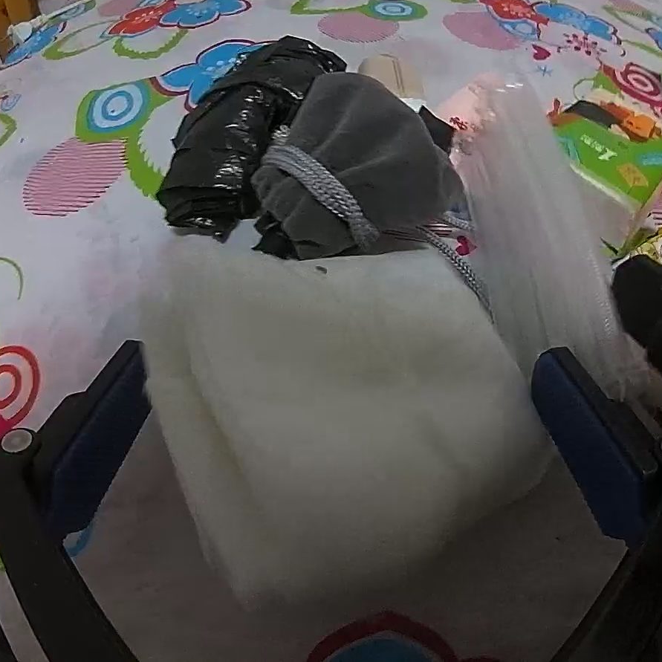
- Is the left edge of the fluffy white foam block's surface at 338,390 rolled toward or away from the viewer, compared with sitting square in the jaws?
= toward
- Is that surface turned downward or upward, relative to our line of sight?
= up
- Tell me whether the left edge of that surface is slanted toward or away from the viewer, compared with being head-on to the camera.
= toward
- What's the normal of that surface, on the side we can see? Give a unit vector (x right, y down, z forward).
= (0.19, -0.39, -0.90)
